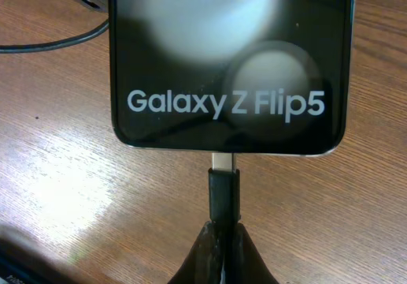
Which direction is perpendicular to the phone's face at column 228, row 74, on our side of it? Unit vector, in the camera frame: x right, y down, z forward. x=-0.20, y=0.15, z=-0.97
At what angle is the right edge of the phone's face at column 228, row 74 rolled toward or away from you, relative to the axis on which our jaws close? 6° toward
